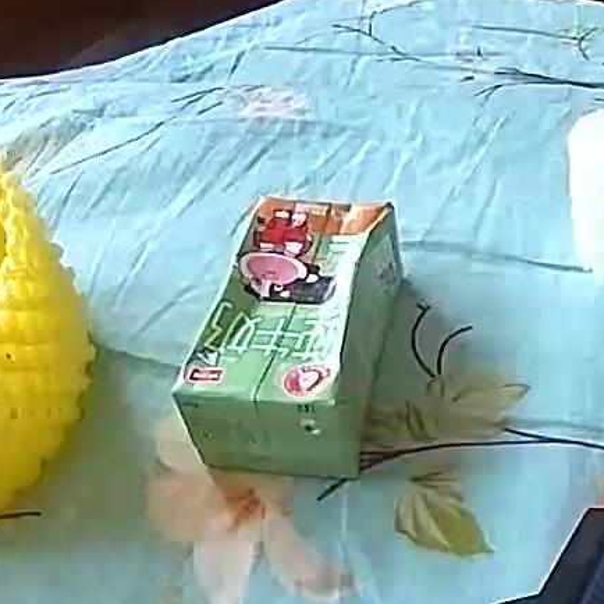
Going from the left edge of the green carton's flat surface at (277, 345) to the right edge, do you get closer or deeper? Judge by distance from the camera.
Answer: closer
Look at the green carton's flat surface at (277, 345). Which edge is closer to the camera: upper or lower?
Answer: lower
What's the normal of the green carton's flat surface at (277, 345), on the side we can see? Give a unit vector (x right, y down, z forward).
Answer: x=-0.18, y=-0.75, z=-0.63
